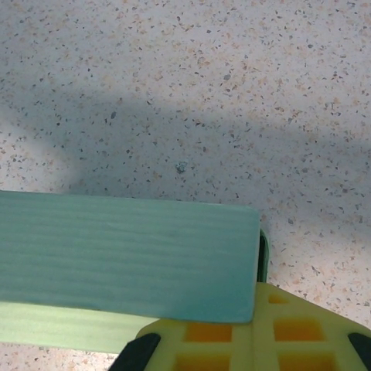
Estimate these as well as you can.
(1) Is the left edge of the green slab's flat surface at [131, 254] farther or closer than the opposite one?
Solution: farther
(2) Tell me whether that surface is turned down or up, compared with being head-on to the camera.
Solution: up
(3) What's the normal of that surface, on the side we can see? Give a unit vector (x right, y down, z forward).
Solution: x=-0.14, y=-0.69, z=-0.71
